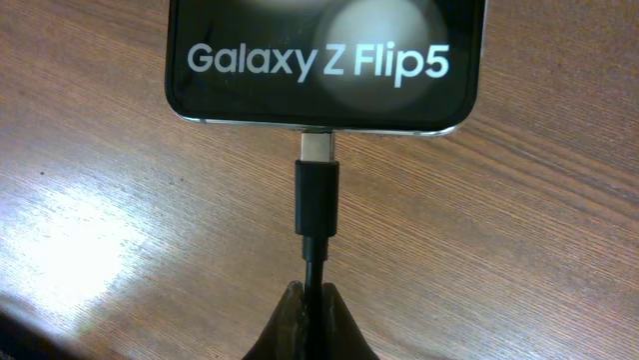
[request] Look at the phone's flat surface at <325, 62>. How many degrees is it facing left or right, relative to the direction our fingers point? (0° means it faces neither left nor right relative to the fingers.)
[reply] 7 degrees left
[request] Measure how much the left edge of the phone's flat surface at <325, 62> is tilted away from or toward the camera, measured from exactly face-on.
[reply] 5 degrees away
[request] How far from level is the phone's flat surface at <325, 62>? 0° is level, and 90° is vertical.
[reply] 10 degrees
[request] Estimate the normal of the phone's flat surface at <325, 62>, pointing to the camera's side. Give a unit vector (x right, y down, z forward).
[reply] (-0.11, 0.13, -0.99)
